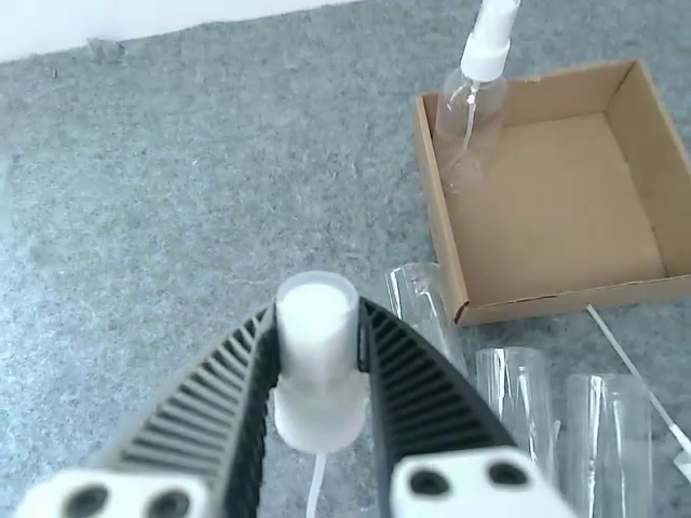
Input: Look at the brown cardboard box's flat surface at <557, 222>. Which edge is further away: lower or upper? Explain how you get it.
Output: Normal (right, down, forward): x=-0.09, y=-0.40, z=-0.91
Result: The upper edge
